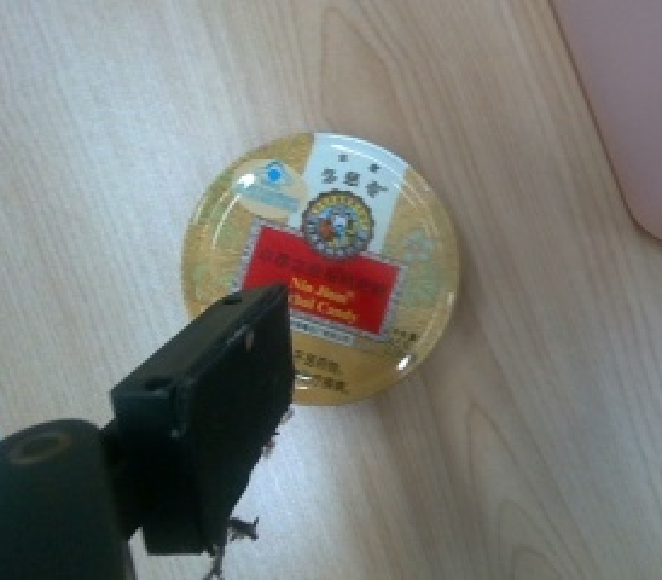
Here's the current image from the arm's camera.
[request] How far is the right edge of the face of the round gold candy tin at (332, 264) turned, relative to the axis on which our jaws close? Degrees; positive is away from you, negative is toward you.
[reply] 6
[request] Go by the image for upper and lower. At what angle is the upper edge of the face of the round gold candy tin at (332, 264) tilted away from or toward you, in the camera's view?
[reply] away from me by 6°
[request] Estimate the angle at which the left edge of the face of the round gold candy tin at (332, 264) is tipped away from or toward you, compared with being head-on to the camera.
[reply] away from me by 6°
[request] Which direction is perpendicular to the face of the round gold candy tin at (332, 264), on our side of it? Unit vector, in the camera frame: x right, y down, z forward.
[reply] [-0.10, -0.05, -0.99]
